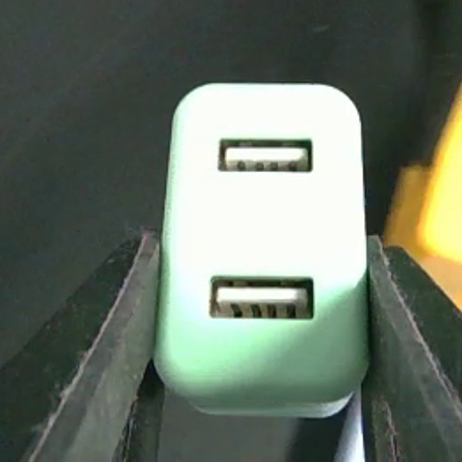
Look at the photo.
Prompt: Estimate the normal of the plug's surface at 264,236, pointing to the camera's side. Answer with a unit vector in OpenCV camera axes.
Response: x=-0.07, y=-0.25, z=-0.97

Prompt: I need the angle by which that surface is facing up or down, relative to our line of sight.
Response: up by 14°

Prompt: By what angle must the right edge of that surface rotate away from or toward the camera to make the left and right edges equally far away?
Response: turn it away from the camera by 2°

